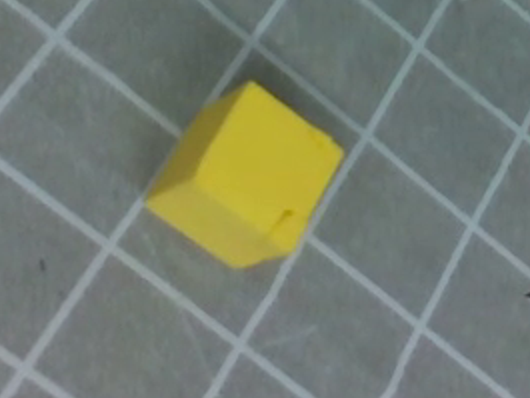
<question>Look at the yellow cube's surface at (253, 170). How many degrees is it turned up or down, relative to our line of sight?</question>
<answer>10° up</answer>
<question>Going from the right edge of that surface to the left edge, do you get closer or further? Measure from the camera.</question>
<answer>closer</answer>
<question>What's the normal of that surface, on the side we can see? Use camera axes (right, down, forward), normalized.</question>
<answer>x=0.45, y=-0.14, z=-0.88</answer>
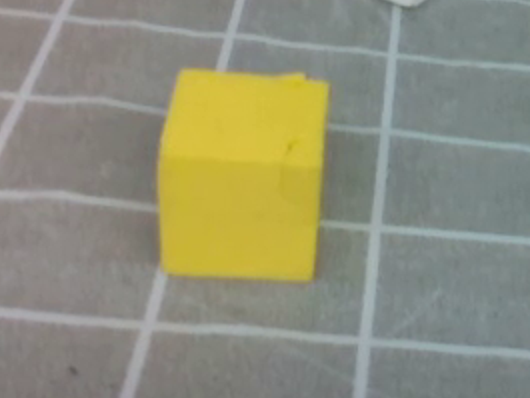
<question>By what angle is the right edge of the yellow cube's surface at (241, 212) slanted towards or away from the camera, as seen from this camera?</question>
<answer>7° towards</answer>
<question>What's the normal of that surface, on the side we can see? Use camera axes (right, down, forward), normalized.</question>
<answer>x=-0.08, y=0.63, z=-0.77</answer>
